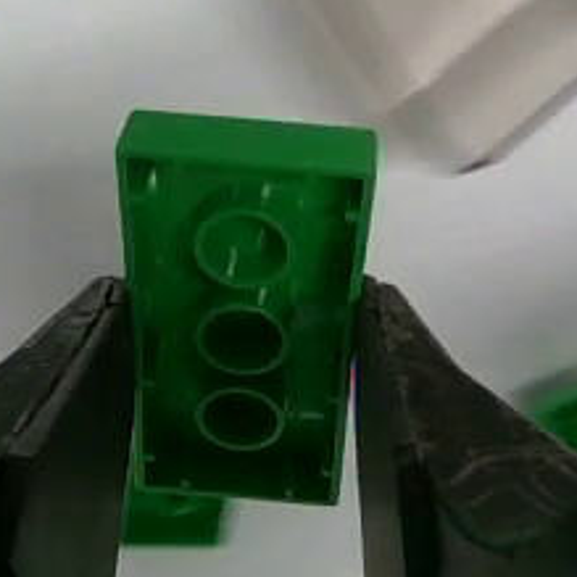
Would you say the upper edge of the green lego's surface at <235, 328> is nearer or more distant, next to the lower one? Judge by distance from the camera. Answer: Nearer.
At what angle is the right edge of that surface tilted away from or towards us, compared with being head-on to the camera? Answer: 3 degrees towards.
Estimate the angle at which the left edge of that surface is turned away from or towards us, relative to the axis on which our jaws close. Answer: 0 degrees.
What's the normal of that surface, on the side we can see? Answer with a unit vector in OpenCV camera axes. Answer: [0.00, 0.60, -0.80]
